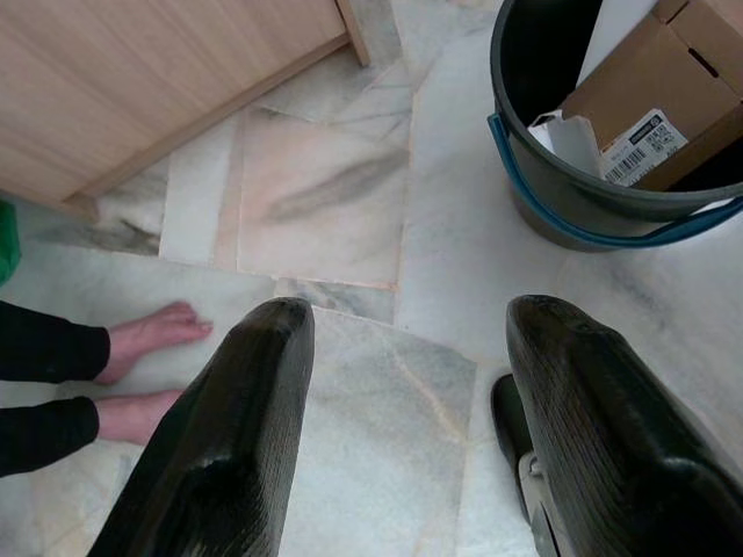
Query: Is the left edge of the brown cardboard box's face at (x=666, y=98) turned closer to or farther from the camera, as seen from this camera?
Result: farther
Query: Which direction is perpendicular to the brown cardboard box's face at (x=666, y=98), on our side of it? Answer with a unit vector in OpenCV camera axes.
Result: x=-0.73, y=0.30, z=-0.62
